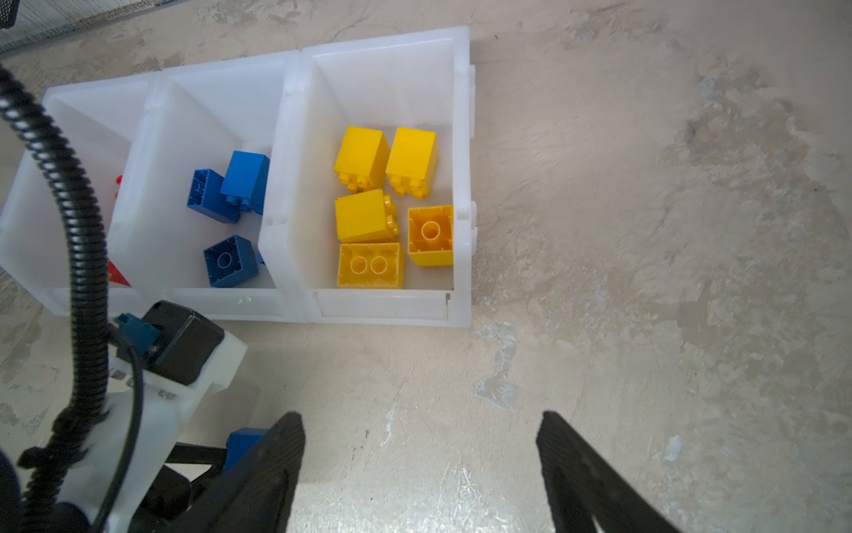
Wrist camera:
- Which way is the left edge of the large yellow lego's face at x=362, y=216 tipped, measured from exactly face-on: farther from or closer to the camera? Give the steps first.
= Normal (right, down, forward): [-0.15, -0.17, -0.97]
Result: farther from the camera
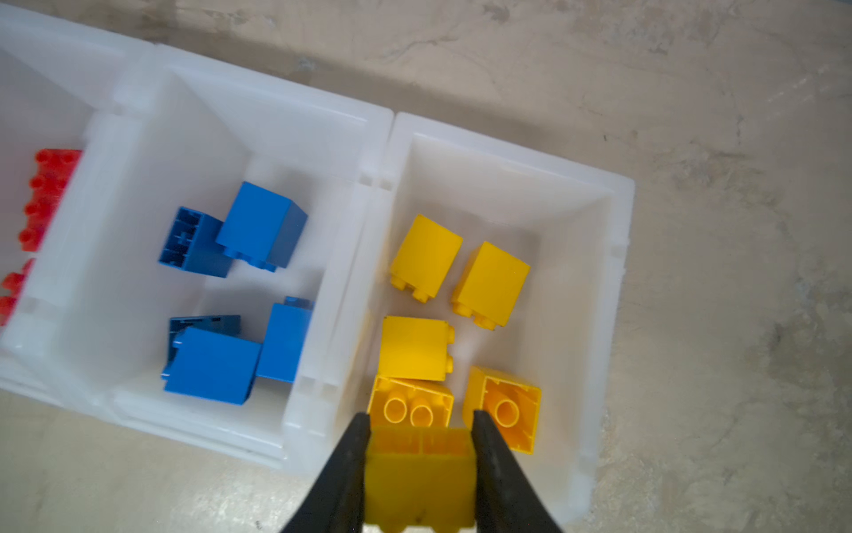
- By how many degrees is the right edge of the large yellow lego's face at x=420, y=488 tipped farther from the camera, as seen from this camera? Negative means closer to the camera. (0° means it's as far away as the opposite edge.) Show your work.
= Normal (right, down, forward): [0.00, -0.12, -0.99]
Result: -1
